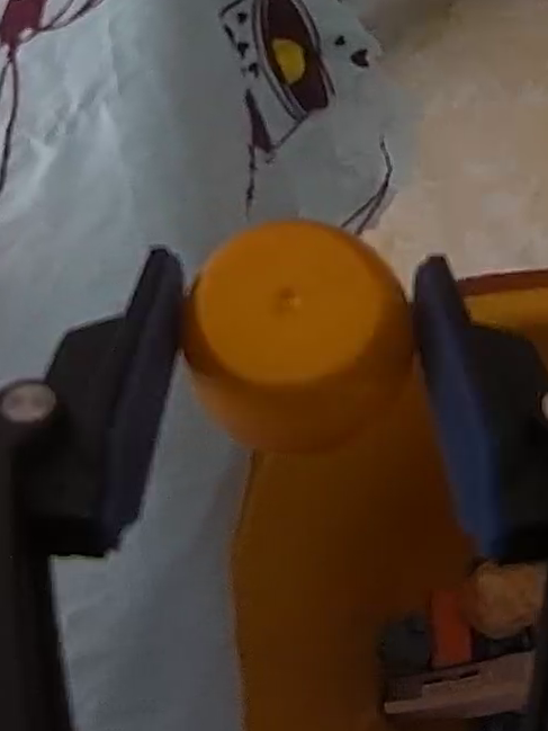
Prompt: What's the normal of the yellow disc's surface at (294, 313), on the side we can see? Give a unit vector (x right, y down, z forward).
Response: (-0.15, -0.23, -0.96)

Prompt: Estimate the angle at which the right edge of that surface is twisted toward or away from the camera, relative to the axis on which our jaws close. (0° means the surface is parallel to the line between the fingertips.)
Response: toward by 7 degrees

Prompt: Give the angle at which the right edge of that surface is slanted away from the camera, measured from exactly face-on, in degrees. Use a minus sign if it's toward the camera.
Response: -7

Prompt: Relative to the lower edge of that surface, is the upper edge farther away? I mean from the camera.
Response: yes

